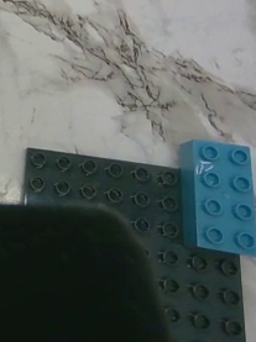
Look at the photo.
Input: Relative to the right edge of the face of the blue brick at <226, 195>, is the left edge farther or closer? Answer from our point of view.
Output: Closer
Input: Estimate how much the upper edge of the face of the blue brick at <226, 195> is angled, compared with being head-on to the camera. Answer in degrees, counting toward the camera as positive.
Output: -7
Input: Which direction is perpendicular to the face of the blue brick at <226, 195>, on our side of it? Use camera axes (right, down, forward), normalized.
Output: x=0.28, y=-0.14, z=-0.95
